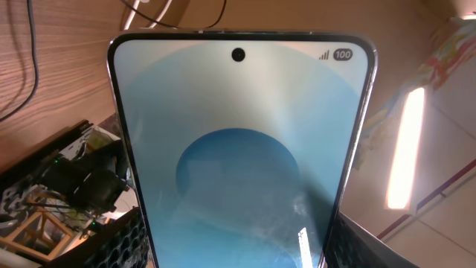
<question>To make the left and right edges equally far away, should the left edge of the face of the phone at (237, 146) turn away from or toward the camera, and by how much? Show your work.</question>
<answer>Normal (right, down, forward): x=-0.02, y=0.41, z=-0.91
Result: turn it toward the camera by 1°</answer>
